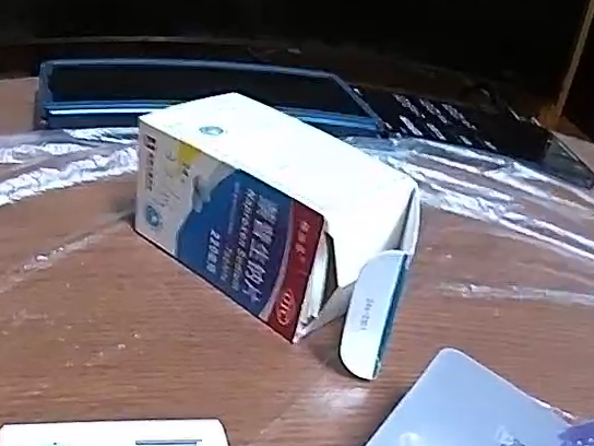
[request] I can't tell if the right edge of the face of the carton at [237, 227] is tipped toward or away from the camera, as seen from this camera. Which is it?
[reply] Toward
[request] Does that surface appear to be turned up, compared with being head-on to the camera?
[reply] Nope
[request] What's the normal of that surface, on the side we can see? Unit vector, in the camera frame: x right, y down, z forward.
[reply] (-0.63, 0.26, -0.74)
